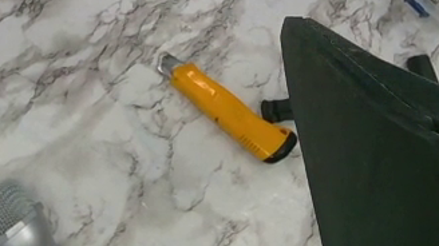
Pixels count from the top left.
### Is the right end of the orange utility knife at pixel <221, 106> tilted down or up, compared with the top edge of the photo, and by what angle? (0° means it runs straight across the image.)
39 deg down

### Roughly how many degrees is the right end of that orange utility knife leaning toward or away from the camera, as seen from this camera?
5 deg away

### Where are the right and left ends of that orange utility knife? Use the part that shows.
<286, 158> and <161, 57>

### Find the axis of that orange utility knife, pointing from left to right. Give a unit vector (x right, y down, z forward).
x=0.78, y=0.62, z=0.10

